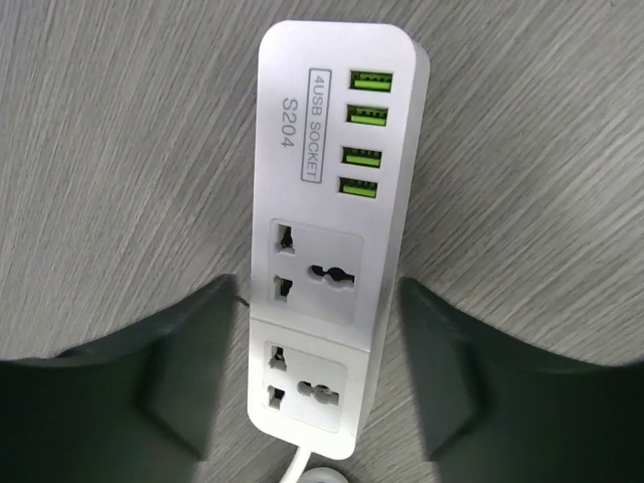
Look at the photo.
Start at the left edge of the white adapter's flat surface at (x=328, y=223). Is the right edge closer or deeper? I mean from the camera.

closer

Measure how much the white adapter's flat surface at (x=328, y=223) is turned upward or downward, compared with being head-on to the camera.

14° downward

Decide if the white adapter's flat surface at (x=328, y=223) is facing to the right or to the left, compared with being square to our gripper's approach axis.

to the left

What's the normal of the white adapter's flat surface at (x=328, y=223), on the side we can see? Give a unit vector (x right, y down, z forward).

x=-0.33, y=0.26, z=-0.91

